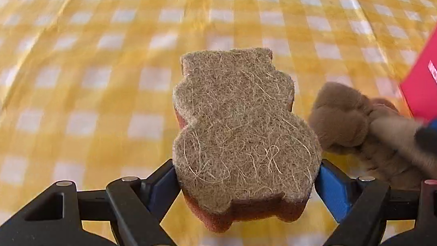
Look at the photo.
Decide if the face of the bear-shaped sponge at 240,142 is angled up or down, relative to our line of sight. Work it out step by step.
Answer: Normal (right, down, forward): (-0.05, -0.49, -0.87)
Result: Up.
